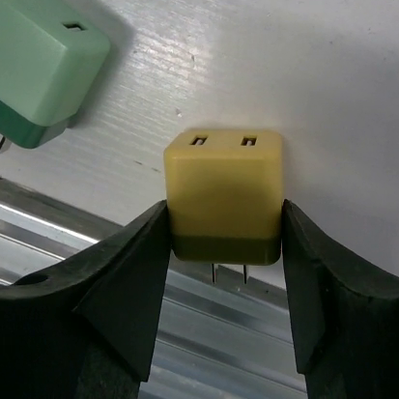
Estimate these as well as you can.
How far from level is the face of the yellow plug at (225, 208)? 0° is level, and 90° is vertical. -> 4°
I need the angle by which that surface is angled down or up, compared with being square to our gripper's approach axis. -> Up by 31°
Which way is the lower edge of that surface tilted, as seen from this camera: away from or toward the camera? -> Away
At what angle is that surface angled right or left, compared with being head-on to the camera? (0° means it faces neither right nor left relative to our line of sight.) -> Left by 9°
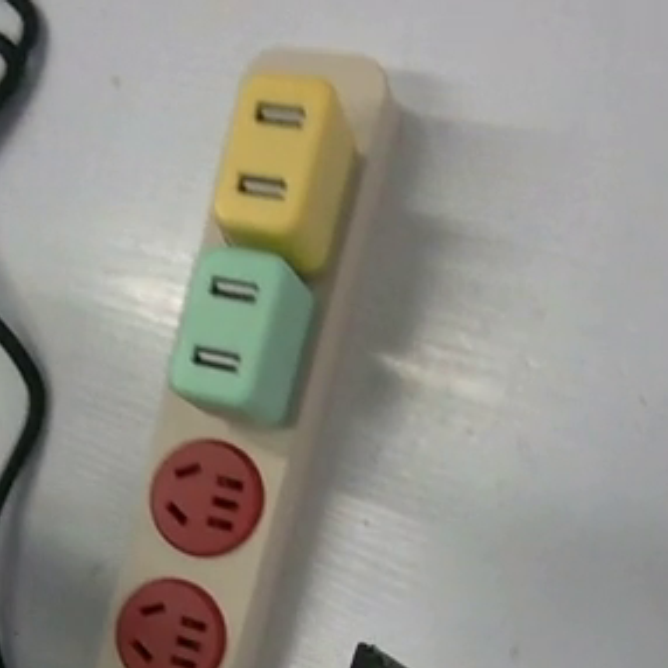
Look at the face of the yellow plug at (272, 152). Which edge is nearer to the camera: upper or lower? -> Lower
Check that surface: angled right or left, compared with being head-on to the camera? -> Left
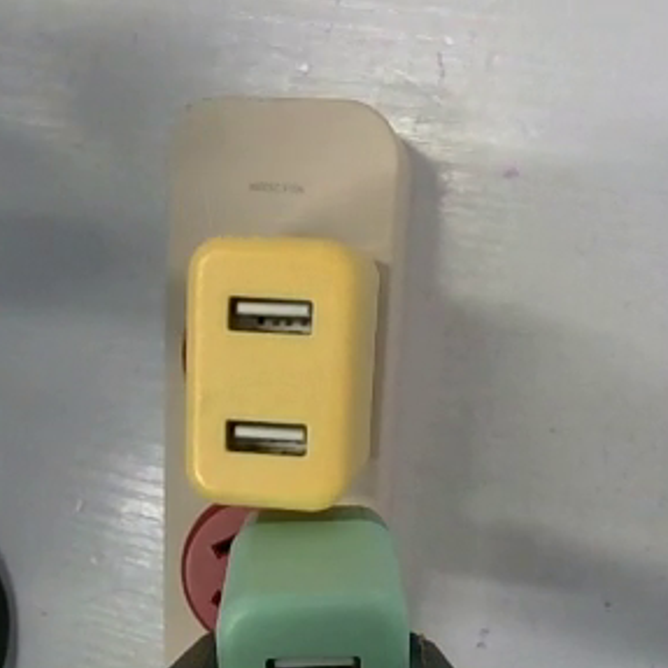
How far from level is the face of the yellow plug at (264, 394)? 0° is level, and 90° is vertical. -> 4°
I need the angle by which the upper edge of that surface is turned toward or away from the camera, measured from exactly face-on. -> Toward by 5°
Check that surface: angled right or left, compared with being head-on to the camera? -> Left
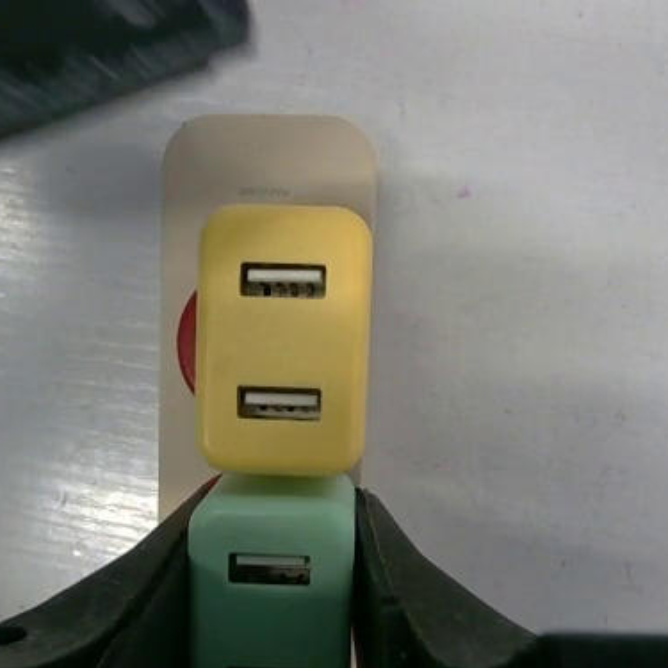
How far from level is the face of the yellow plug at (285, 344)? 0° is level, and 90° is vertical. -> 0°
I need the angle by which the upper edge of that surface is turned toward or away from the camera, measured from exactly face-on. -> 0°
